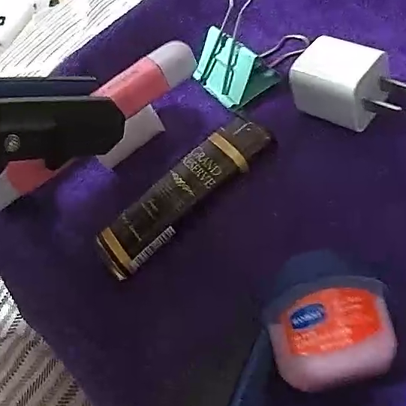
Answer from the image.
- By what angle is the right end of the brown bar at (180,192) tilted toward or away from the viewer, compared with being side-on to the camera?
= away from the viewer by 6°
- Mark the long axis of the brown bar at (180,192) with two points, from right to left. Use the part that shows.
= (258,122) and (105,266)
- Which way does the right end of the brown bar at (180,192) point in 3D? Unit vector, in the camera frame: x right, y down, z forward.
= (0.73, -0.67, 0.13)
